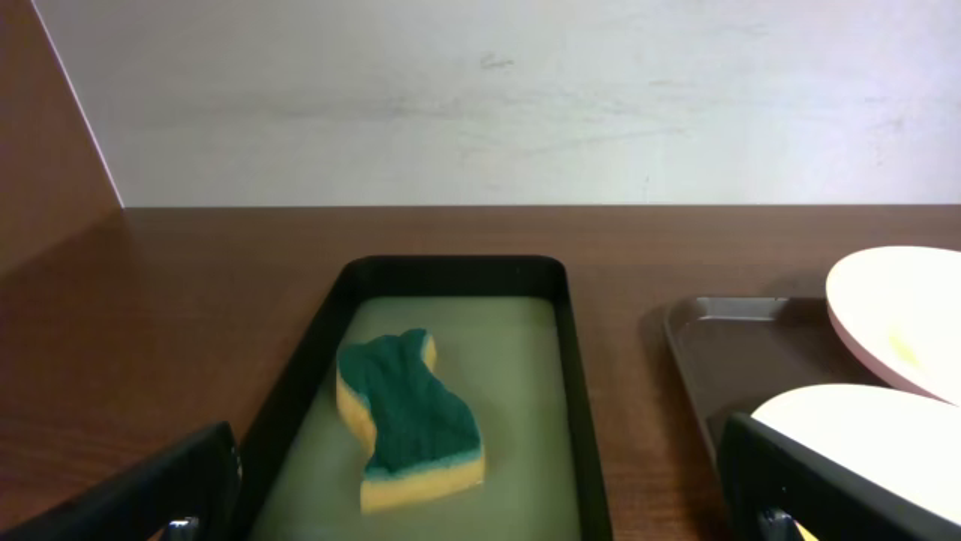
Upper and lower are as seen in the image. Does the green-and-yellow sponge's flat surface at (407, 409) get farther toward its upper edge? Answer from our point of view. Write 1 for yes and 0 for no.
1
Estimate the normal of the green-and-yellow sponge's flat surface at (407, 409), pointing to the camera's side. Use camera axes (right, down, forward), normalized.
x=-0.01, y=-0.86, z=-0.51
